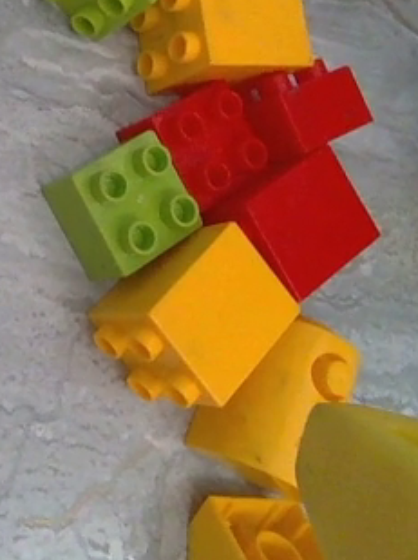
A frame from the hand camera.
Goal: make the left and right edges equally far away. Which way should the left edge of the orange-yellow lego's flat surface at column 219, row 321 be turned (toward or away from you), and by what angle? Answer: Turn it away from me by 38°
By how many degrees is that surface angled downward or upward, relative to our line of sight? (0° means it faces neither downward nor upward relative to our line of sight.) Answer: Upward by 2°
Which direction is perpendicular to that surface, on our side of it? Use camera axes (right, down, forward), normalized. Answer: x=0.61, y=-0.08, z=-0.79
